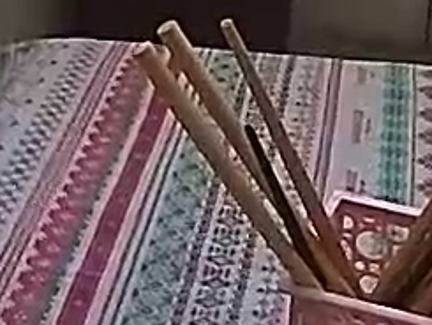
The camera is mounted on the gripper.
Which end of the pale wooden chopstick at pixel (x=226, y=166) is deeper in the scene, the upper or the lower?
lower
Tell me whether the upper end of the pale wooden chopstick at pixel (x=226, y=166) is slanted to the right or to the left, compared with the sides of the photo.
left
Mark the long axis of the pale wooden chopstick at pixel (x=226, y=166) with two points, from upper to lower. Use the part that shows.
(x=141, y=45) and (x=312, y=286)
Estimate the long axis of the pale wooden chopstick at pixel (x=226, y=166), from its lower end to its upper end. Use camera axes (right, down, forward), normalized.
[-0.52, -0.73, -0.45]
